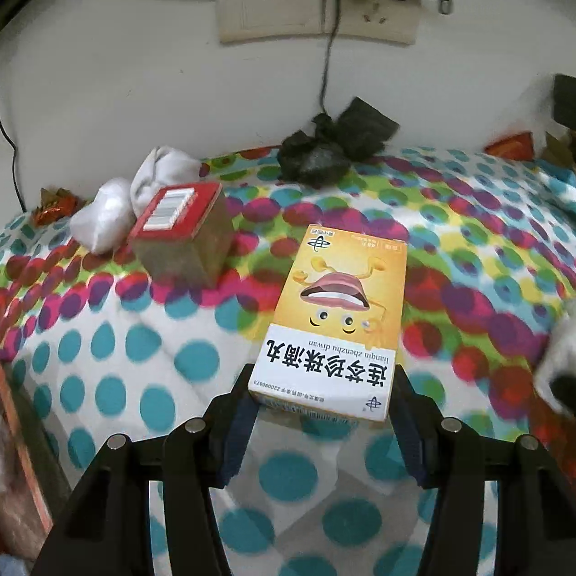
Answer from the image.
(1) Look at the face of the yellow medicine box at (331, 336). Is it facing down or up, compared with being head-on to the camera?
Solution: up
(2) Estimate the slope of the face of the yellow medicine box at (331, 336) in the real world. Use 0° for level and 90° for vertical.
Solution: 2°
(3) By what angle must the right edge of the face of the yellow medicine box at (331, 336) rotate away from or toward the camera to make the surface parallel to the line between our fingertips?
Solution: 0°
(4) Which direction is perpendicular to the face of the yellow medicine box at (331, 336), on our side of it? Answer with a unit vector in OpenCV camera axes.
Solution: (-0.10, -0.56, -0.82)
